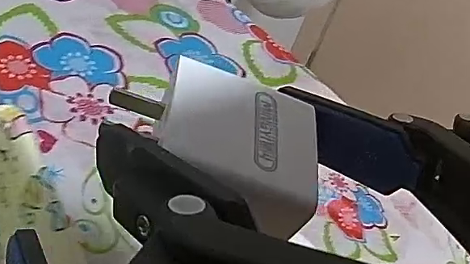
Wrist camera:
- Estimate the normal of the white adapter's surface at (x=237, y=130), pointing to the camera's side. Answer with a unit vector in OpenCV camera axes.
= [0.37, -0.60, -0.71]
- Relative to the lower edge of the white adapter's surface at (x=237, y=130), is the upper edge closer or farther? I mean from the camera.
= farther
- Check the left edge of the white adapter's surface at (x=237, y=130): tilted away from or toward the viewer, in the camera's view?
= toward
